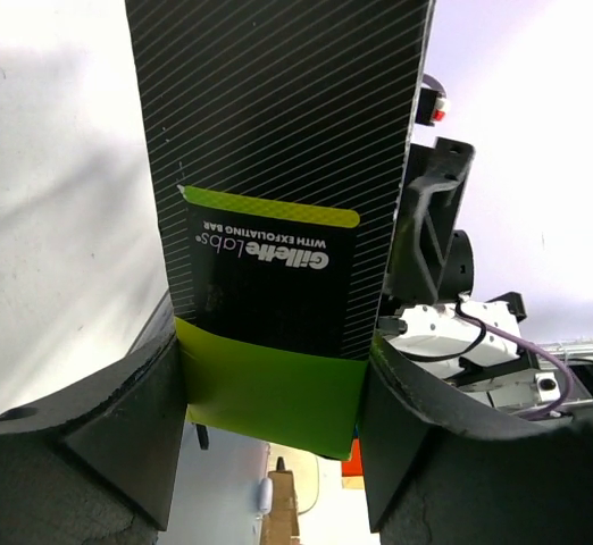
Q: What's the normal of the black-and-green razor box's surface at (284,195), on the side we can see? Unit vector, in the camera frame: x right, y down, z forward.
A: x=-0.20, y=0.49, z=-0.85
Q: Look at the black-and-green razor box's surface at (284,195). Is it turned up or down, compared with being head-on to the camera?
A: Down.
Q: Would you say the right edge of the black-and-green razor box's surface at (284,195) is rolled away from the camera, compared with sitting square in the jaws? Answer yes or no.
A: No.
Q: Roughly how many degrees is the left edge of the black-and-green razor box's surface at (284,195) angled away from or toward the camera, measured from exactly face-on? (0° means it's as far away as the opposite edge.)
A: Away from the camera by 14°.
